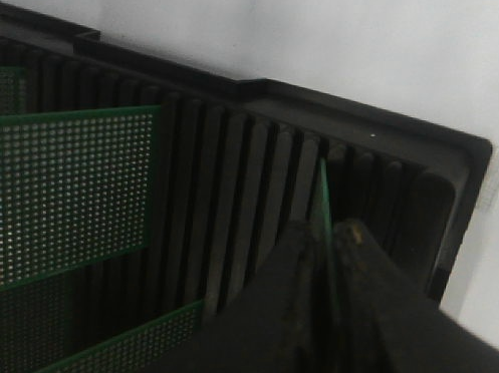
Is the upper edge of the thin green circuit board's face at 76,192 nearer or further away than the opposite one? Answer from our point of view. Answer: nearer
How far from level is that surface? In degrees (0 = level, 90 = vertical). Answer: 67 degrees
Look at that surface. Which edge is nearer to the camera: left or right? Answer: the left edge
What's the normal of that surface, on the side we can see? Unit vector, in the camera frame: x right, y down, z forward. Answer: (0.64, 0.36, -0.67)
